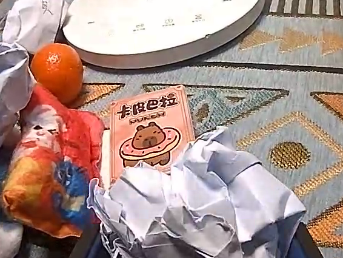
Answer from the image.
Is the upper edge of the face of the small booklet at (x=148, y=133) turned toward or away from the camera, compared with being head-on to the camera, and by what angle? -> 43 deg away from the camera
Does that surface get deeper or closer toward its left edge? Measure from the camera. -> deeper
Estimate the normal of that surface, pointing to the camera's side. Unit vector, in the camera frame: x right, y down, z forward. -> (-0.22, -0.66, -0.72)
